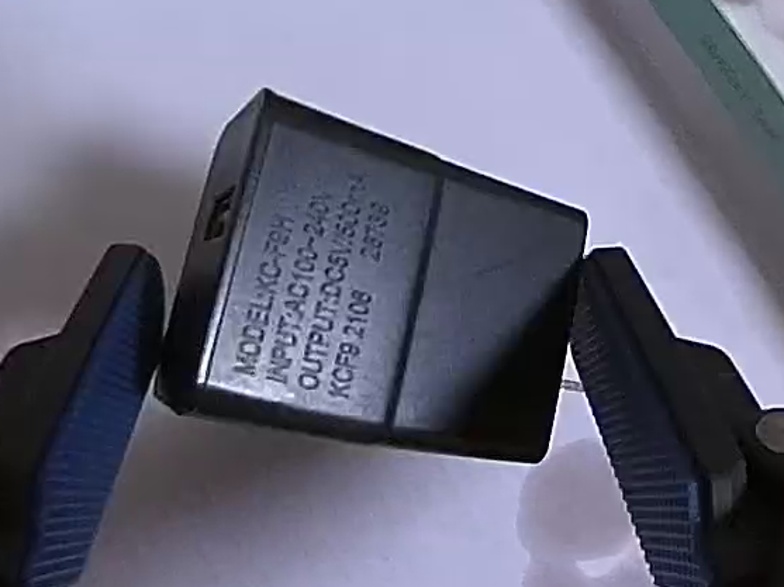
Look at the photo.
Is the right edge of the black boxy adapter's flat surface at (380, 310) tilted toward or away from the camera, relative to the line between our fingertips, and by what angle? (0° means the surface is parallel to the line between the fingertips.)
20° away
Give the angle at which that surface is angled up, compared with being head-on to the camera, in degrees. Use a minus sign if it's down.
0
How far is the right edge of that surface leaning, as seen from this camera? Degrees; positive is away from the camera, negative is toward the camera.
22
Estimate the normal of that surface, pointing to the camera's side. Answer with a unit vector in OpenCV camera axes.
x=0.39, y=-0.02, z=-0.92
